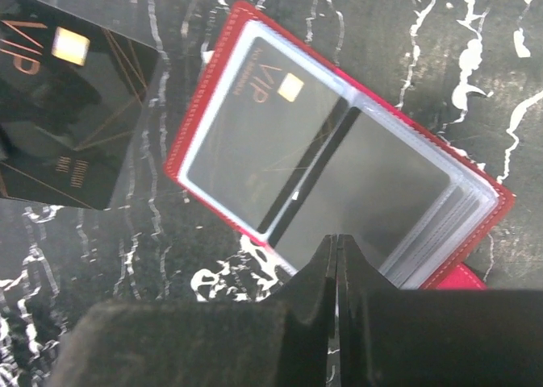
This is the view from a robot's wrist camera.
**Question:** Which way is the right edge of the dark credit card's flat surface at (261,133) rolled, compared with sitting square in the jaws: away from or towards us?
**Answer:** Towards.

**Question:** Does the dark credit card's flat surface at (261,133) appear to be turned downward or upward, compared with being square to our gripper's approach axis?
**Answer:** Up.

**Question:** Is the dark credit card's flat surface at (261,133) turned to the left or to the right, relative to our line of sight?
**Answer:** Left.

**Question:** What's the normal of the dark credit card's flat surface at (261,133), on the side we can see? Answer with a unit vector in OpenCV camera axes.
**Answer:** x=-0.46, y=0.24, z=-0.85

